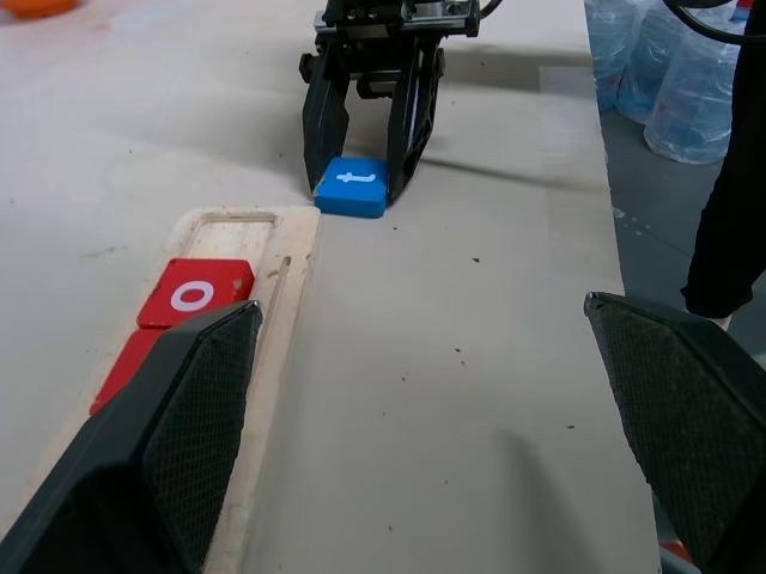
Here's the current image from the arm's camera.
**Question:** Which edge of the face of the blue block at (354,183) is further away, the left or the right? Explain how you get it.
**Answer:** Normal (right, down, forward): (-0.07, -0.66, -0.75)
Result: left

